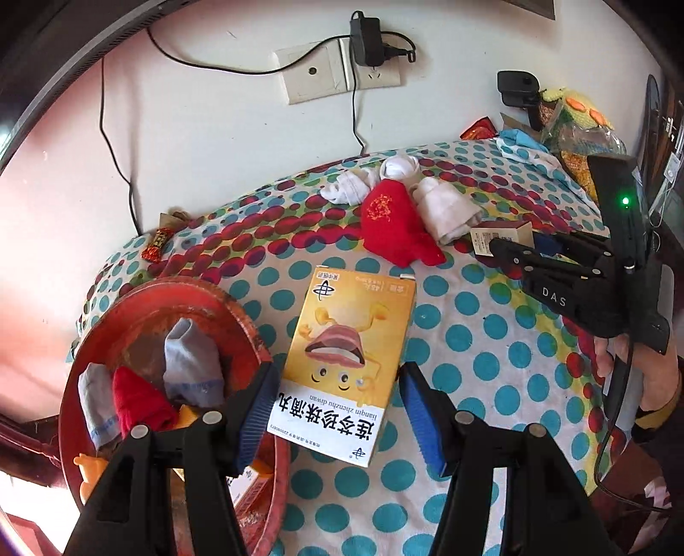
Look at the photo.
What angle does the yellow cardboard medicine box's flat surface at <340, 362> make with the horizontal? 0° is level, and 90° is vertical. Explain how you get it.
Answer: Normal (right, down, forward): [-0.24, -0.35, -0.90]
Up: [-0.13, -0.60, -0.79]
Result: 17°.
